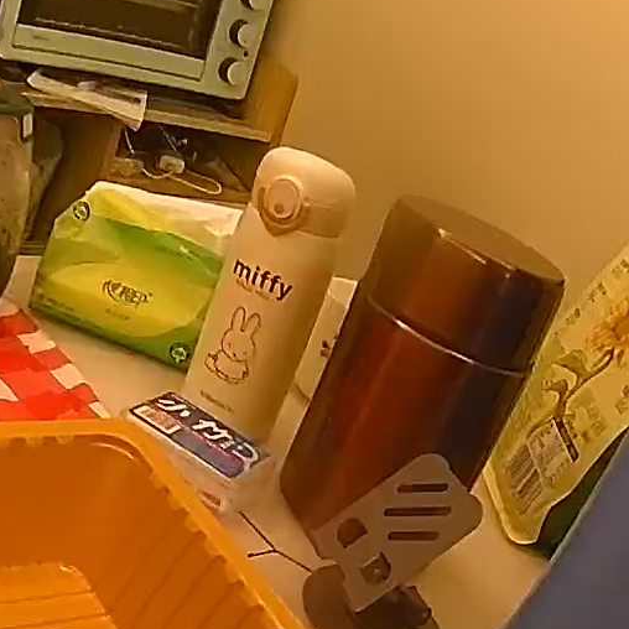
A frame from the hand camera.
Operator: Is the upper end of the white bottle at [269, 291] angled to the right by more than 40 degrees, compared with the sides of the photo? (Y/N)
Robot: N
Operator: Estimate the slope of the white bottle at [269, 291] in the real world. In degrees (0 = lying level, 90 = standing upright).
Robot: 89 degrees
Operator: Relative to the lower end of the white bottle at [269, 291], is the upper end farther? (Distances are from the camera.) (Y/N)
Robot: N
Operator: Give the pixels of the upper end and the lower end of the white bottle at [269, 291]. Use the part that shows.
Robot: [316, 156] and [218, 426]
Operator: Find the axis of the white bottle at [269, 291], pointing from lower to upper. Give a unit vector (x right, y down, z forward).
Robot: (0.37, -0.88, -0.32)
